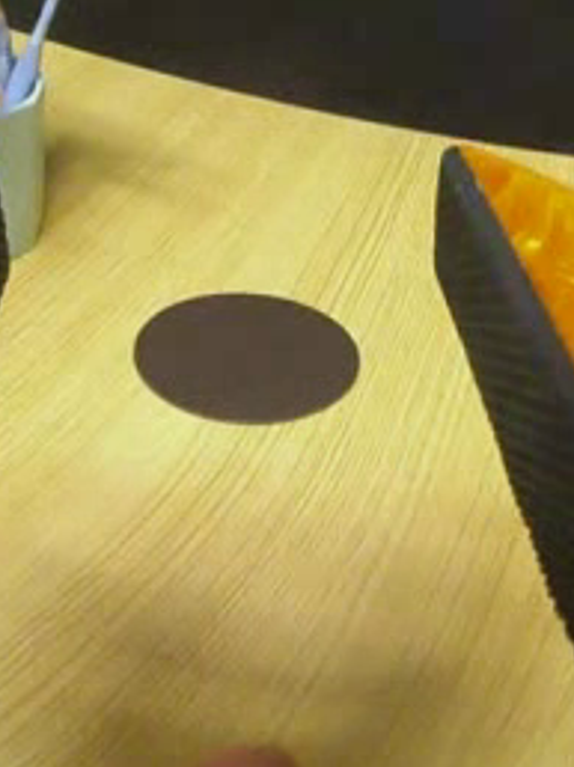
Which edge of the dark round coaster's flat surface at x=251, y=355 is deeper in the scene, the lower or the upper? Upper
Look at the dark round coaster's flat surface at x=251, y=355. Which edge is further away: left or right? Right
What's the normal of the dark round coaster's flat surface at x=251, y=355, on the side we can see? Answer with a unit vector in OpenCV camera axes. x=0.14, y=-0.63, z=-0.76
